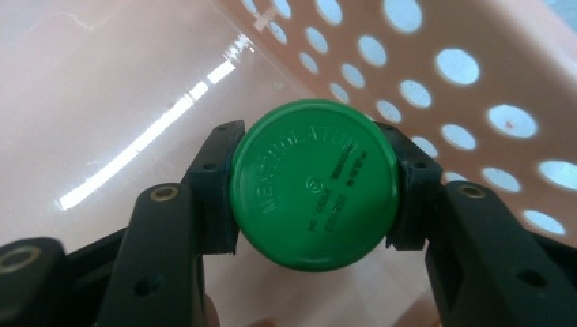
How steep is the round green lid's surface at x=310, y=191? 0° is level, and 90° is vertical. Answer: 2 degrees
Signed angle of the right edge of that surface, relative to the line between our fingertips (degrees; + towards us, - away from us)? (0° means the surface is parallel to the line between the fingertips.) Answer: -1
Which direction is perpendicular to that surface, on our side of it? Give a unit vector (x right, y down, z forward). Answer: x=0.02, y=-0.03, z=-1.00
